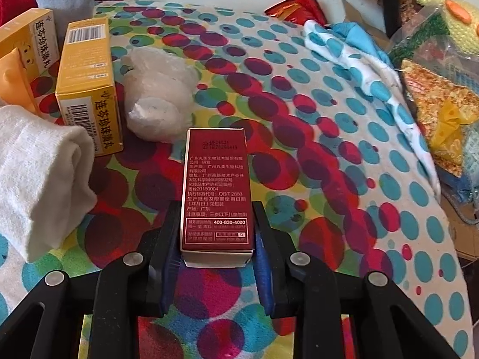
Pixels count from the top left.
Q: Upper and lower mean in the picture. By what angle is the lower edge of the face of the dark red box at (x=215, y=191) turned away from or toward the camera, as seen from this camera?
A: 27° toward the camera
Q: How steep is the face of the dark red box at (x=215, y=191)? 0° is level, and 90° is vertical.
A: 9°
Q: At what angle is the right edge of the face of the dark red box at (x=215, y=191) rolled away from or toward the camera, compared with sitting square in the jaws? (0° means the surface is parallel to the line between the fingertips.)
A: 1° away from the camera
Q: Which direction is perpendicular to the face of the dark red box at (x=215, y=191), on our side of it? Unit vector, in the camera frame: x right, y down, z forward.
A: x=0.09, y=-0.50, z=-0.86
